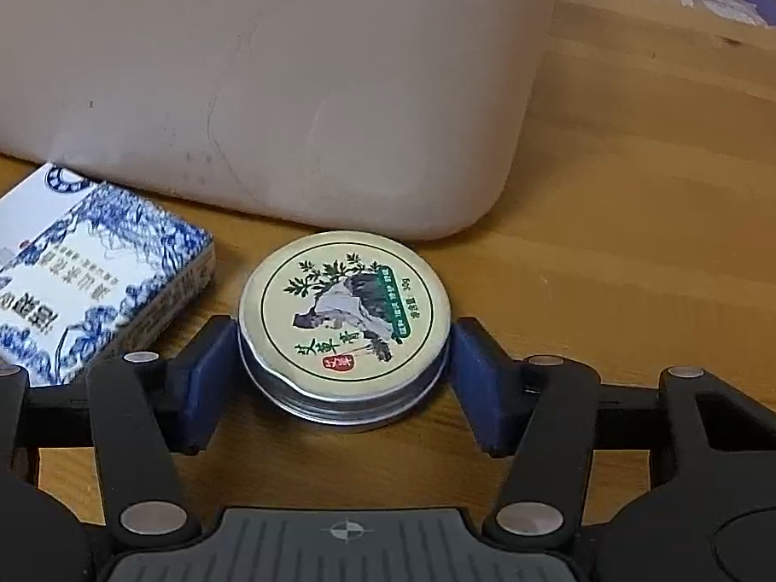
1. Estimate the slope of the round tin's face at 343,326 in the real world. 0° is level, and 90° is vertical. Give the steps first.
Normal (right, down, forward): [0.05, -0.58, -0.81]
Up: [0.05, -0.63, -0.78]
Result: 3°
